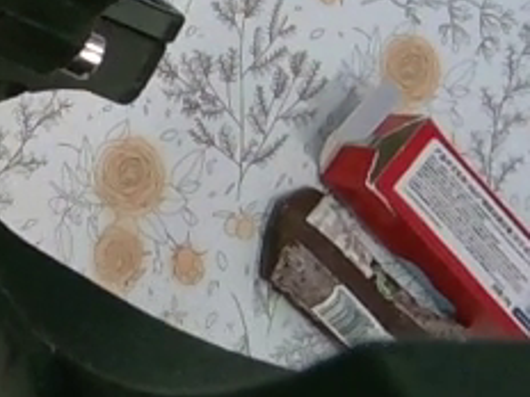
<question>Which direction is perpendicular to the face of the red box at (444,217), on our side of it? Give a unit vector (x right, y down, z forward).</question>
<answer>(0.58, 0.06, -0.81)</answer>
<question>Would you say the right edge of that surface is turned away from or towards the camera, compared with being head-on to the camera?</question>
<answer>away from the camera</answer>
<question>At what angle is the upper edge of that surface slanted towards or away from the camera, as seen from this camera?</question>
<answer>towards the camera by 5 degrees</answer>
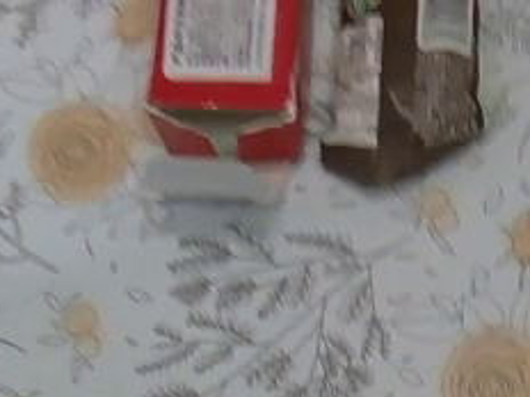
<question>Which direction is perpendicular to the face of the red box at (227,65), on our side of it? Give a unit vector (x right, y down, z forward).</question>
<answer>(-0.17, -0.36, -0.92)</answer>
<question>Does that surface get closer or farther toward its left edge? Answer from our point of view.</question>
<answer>farther</answer>
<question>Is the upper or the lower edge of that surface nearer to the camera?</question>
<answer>the lower edge</answer>
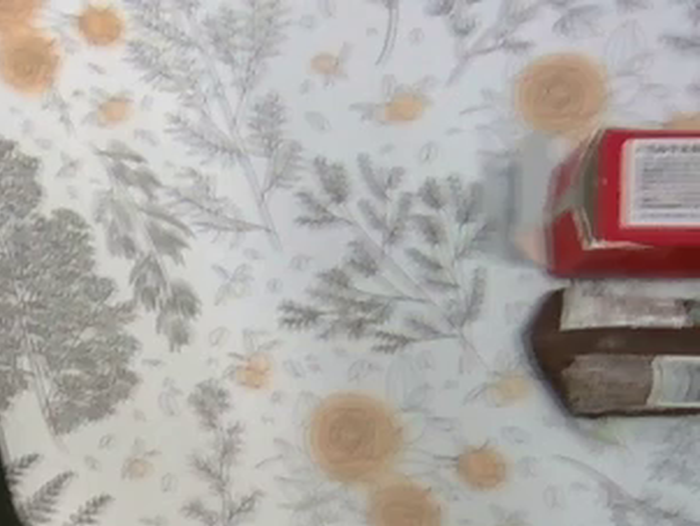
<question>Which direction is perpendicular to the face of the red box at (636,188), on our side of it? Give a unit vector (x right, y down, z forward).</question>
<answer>(0.22, -0.37, -0.90)</answer>
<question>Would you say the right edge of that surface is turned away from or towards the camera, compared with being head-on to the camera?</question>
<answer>away from the camera</answer>
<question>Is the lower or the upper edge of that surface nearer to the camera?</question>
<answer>the lower edge</answer>
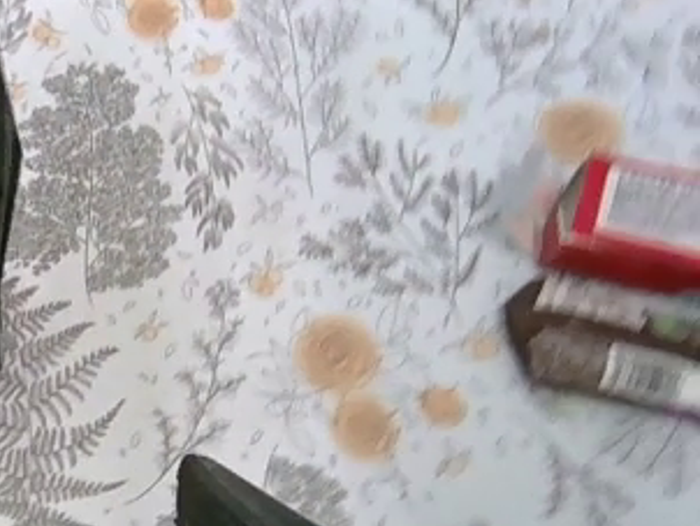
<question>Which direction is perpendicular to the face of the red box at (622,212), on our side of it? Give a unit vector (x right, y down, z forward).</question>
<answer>(0.15, -0.43, -0.89)</answer>
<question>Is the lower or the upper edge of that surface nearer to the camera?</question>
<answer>the lower edge</answer>
